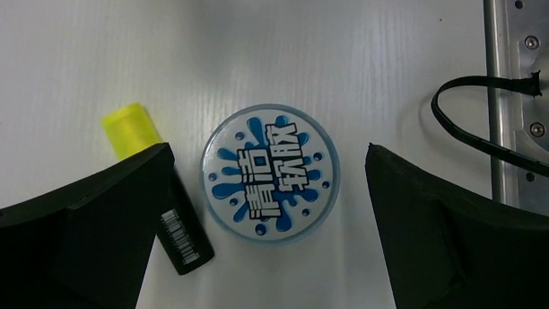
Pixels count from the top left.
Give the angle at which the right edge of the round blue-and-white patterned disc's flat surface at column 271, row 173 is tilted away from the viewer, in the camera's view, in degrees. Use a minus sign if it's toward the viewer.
3
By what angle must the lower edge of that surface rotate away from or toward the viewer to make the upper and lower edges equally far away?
Turn it 3 degrees toward the viewer.
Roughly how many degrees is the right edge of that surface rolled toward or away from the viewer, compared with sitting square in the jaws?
5 degrees away from the viewer.
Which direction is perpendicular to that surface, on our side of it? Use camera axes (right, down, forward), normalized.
x=0.06, y=0.00, z=-1.00
